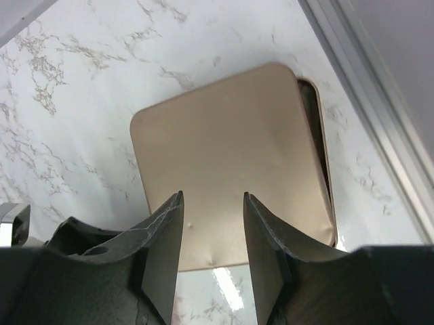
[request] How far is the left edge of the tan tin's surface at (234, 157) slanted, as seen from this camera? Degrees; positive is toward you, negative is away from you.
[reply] -13
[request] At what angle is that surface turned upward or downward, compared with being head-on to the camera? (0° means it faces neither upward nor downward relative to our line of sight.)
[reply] 3 degrees down
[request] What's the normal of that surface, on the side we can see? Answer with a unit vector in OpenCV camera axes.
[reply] (-0.28, 0.06, -0.96)
